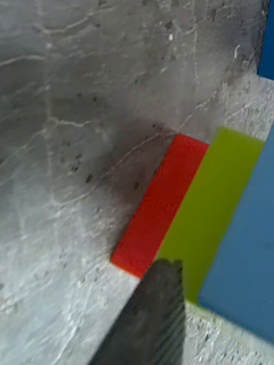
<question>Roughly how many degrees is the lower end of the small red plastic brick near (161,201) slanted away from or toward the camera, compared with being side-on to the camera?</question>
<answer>toward by 8 deg</answer>
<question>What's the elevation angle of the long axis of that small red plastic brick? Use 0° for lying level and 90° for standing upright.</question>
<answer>1 deg</answer>
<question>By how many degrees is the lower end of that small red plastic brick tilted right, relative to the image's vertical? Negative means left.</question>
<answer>-27</answer>
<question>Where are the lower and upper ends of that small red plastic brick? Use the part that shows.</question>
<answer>(125,271) and (194,137)</answer>
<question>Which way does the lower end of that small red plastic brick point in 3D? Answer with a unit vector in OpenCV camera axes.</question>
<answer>[-0.49, 0.86, -0.14]</answer>
